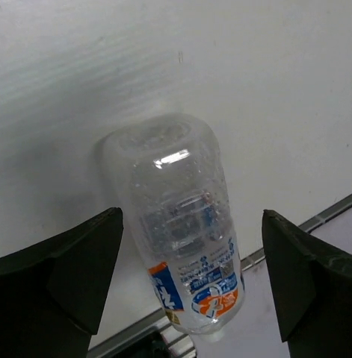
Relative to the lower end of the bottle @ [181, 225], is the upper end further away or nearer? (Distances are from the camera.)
Nearer.
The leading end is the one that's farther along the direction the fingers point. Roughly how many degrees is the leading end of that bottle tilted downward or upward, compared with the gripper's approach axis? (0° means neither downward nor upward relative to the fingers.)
68 deg up.
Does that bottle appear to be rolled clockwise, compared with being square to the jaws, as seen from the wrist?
No.
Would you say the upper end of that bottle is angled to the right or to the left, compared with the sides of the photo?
Left.
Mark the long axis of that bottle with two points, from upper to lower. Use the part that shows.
[150, 119] and [214, 340]
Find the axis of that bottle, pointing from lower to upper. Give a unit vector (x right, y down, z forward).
(-0.24, -0.86, -0.44)
